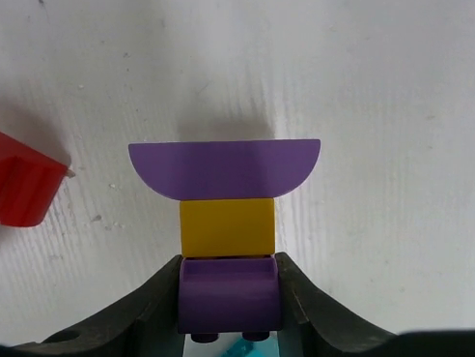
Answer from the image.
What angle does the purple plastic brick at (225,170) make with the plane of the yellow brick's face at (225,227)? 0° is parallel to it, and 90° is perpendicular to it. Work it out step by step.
Ends: right (319,168); left (129,172)
Axis, left to right (right, down, forward): (1.00, -0.02, 0.03)
Other normal: (0.03, 0.02, -1.00)
Result: 0 deg
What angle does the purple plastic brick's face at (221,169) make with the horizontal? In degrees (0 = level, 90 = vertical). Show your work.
Normal (right, down, forward): (0.03, 0.01, -1.00)
Up: (0.11, 0.21, -0.97)
Result: 13 deg
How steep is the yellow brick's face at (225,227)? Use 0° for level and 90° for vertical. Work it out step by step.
Normal (right, down, forward): (0.03, 0.02, -1.00)
Up: (0.11, 0.21, -0.97)
Result: 12 deg
